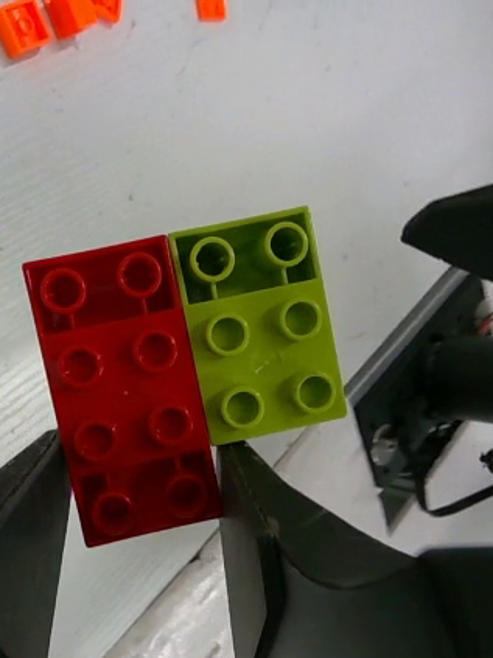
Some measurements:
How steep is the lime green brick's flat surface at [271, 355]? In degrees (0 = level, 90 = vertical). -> 38 deg
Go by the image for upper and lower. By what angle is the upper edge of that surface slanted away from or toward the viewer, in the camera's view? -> Toward by 4 deg
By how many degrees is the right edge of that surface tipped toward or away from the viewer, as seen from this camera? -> Away by 11 deg
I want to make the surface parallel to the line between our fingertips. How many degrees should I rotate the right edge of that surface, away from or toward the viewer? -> Turn it toward the viewer by 3 deg
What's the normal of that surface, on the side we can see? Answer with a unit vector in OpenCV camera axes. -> [0.16, 0.02, -0.99]
